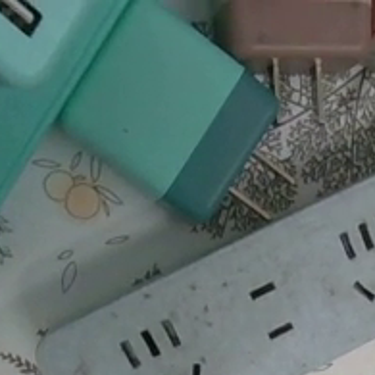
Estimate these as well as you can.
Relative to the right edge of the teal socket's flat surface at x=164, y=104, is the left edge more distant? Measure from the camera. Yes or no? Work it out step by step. Normal (right, down, forward): (0.29, 0.11, -0.95)
Result: No
